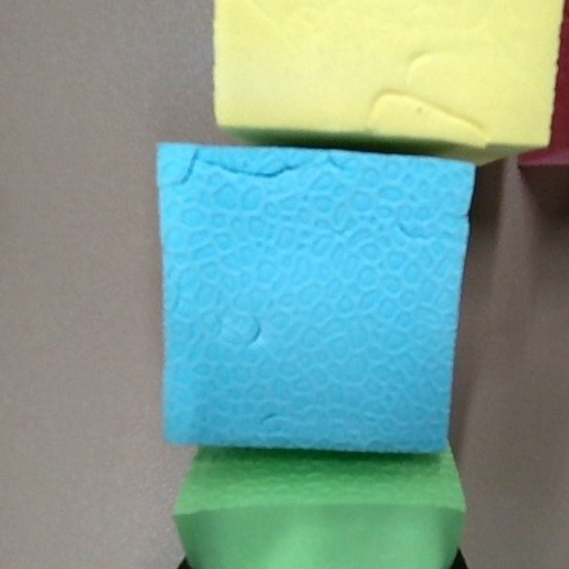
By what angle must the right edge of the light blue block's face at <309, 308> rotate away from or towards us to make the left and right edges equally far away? turn it 3 deg away from us
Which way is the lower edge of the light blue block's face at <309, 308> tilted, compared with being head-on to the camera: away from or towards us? away
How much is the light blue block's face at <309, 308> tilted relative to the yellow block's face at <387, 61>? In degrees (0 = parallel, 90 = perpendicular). 1 deg
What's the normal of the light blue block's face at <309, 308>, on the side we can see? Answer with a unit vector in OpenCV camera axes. (-0.10, 0.12, -0.99)
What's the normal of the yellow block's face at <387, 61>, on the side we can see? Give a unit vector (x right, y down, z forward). (-0.09, 0.13, -0.99)
